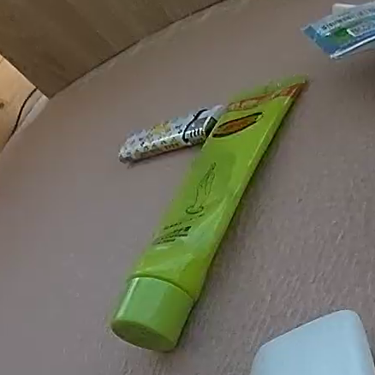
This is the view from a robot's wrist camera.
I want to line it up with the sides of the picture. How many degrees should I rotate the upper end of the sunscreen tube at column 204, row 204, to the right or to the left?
turn it 27 deg to the left

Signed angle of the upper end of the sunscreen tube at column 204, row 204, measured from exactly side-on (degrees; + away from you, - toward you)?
40

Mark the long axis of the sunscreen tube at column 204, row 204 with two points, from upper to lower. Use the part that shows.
column 281, row 70 and column 140, row 346

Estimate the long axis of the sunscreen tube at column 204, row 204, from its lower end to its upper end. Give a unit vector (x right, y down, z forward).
[0.35, -0.71, 0.61]

